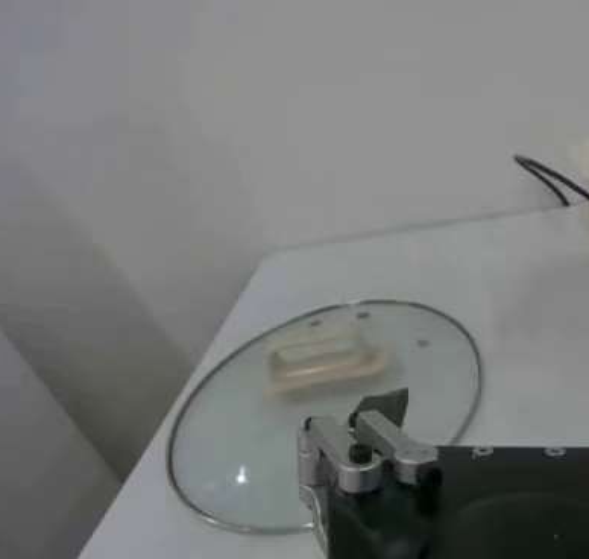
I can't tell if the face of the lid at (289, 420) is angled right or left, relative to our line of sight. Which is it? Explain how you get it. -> Normal (right, down, forward): (-0.30, -0.84, -0.45)
Result: left
